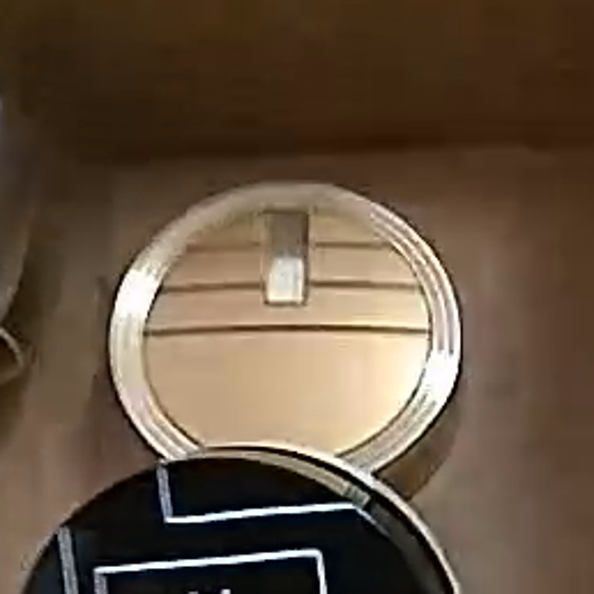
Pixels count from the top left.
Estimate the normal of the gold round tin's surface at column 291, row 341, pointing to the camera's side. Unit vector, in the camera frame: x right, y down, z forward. [-0.09, -0.44, -0.89]
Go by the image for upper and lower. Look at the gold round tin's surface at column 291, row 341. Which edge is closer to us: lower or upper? The lower edge
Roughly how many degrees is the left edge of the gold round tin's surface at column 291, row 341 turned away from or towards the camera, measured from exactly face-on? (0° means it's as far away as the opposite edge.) 6° away from the camera
